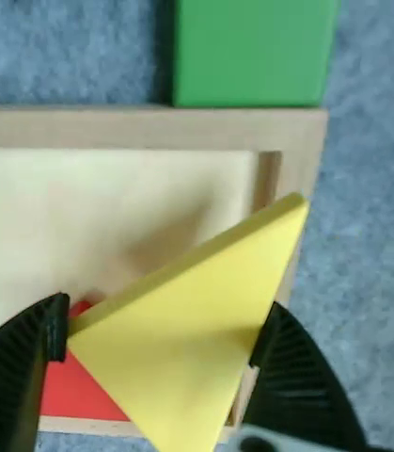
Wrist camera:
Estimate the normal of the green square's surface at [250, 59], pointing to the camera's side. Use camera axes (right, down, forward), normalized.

(0.13, 0.47, -0.87)

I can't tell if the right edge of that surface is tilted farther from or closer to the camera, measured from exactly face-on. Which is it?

Farther from the camera.

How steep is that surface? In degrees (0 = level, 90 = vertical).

2°.

